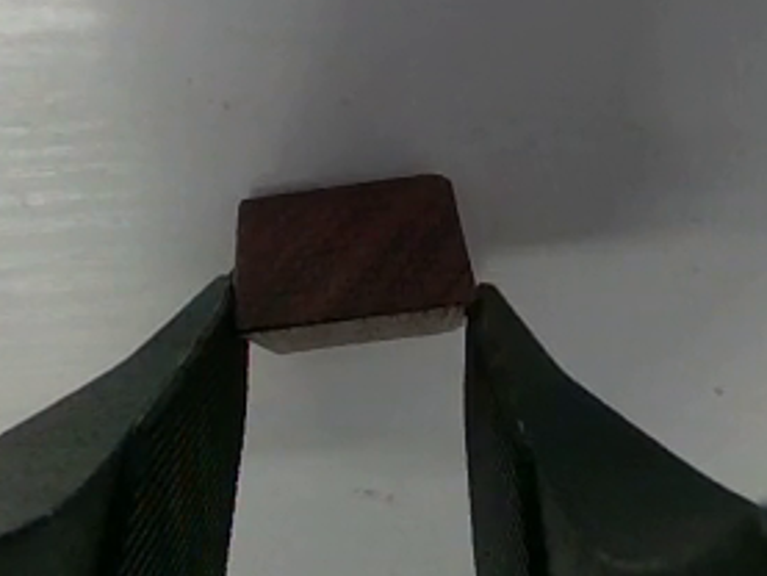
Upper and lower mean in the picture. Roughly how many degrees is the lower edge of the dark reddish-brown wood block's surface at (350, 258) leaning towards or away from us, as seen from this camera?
50° towards us
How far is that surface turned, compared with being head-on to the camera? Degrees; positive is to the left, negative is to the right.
8
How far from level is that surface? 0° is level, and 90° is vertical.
86°
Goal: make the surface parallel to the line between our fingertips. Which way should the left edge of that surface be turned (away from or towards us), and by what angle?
turn it 4° towards us
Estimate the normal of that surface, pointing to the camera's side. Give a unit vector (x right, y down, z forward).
[-0.07, -0.74, -0.67]
